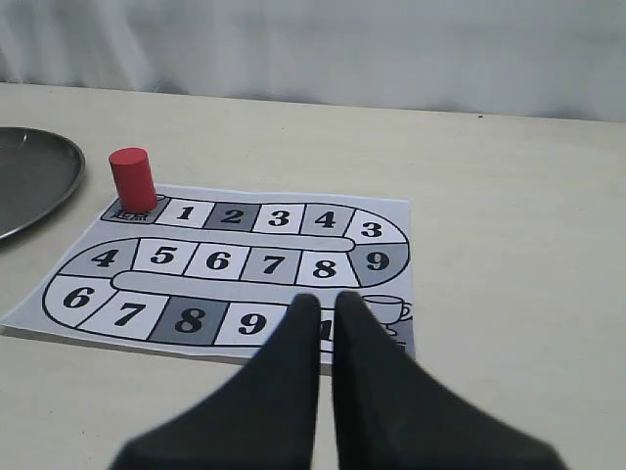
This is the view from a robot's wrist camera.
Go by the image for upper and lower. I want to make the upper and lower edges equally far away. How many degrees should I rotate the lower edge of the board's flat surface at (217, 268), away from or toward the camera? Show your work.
Normal (right, down, forward): x=0.02, y=-0.80, z=-0.61
Result: turn it away from the camera by 49°
